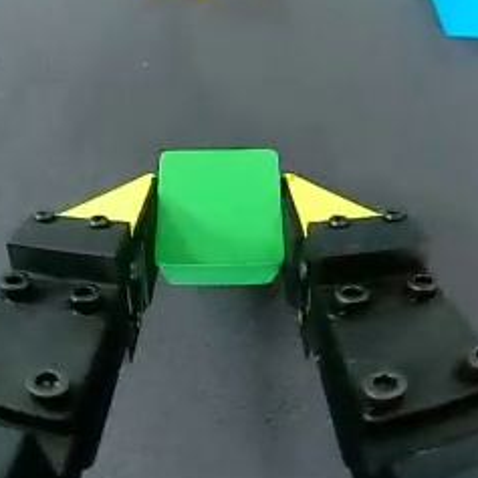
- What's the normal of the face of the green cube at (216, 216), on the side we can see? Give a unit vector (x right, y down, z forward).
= [0.01, -0.24, -0.97]
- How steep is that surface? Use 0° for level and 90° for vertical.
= 3 deg.
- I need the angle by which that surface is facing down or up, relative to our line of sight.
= Up by 17 deg.
